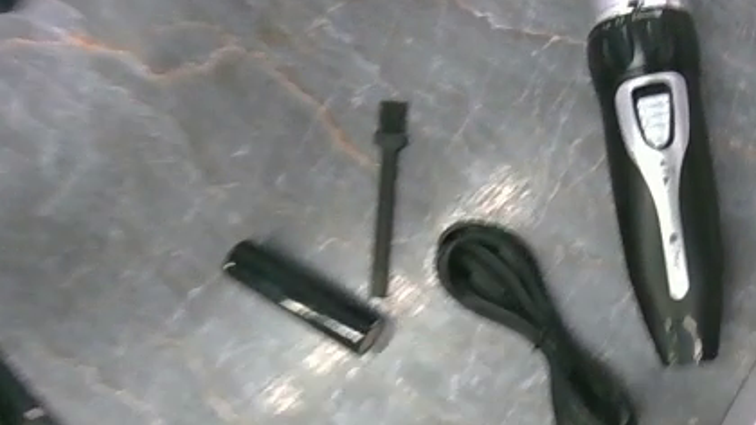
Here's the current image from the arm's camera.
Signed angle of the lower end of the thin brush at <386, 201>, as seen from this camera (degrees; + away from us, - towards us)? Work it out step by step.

Ends: lower <379, 298>; upper <393, 100>
Axis, upper to lower (right, down, forward): [-0.09, 0.99, -0.08]
Result: -5

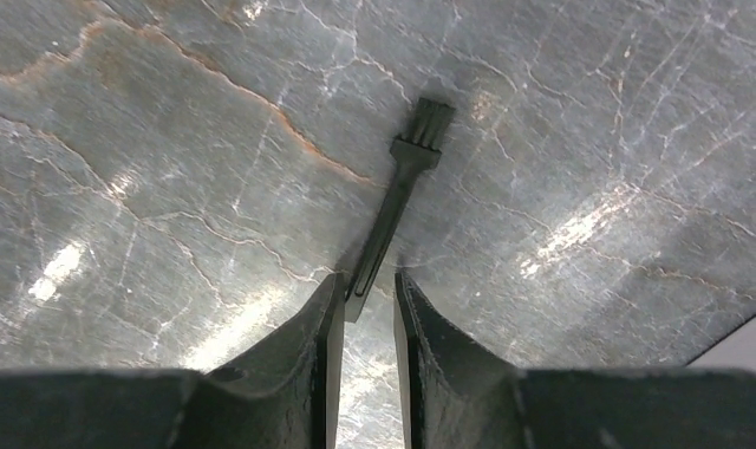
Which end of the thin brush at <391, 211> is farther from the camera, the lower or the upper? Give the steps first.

Ends: upper <437, 101>; lower <346, 319>
Axis, lower to upper (right, down, forward): [0.33, -0.80, -0.49]
Result: Lower

